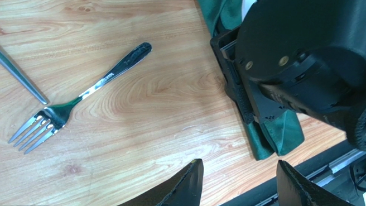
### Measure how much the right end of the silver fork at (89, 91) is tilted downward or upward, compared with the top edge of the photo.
36 deg up

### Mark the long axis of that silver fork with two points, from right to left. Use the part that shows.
(151, 45) and (14, 147)

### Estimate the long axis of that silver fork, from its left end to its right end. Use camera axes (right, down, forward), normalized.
[0.71, -0.65, 0.26]

